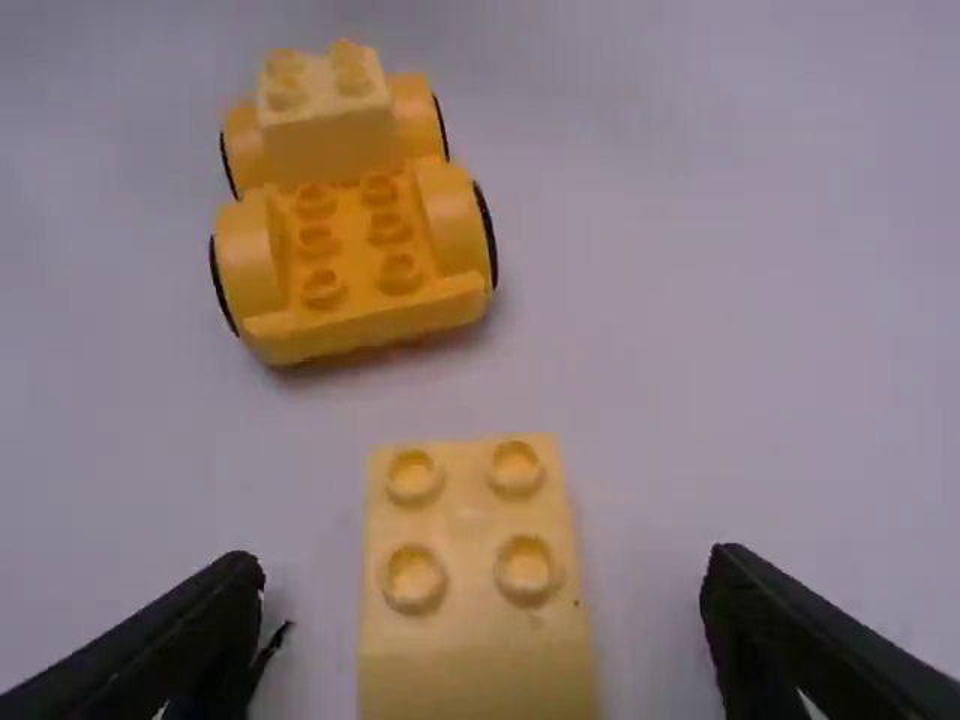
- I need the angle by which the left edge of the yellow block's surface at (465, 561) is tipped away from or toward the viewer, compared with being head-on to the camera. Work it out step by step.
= Normal (right, down, forward): x=0.00, y=-0.63, z=-0.78
Result: 1° away from the viewer.
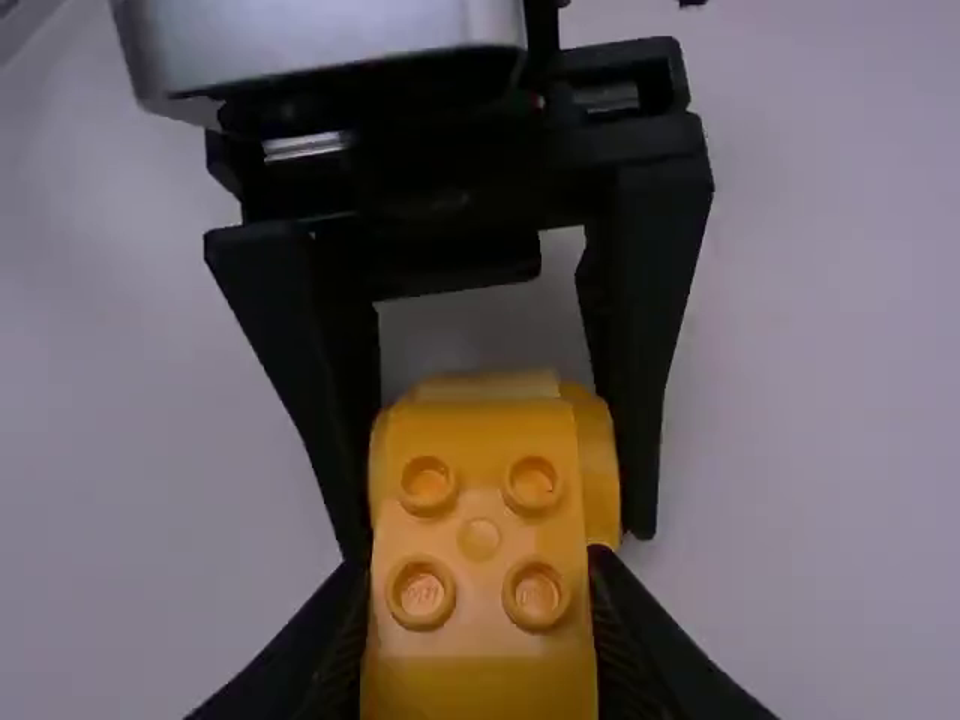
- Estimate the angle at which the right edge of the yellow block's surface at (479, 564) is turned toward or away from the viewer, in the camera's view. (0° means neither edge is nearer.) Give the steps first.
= Normal (right, down, forward): x=-0.03, y=-0.49, z=-0.87
Result: 2° toward the viewer.
